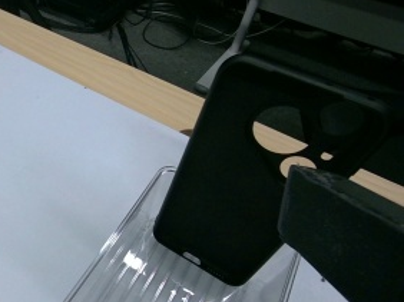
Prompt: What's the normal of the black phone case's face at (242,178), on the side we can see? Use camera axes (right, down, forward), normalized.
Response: (-0.26, 0.52, -0.81)

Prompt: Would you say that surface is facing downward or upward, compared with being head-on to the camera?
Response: down

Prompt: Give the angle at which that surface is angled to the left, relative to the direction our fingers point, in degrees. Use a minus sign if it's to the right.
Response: 32

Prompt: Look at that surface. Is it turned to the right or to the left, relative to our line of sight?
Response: left

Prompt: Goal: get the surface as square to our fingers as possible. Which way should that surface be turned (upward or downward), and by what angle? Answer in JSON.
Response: {"turn": "up", "degrees": 21}

